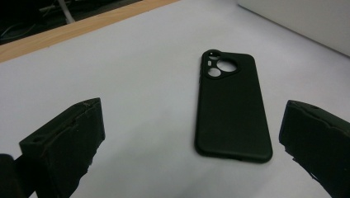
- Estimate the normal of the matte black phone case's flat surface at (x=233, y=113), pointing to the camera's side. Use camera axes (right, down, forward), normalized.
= [0.01, -0.60, -0.80]
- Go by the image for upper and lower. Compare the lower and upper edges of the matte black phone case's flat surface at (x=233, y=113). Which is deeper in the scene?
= Upper
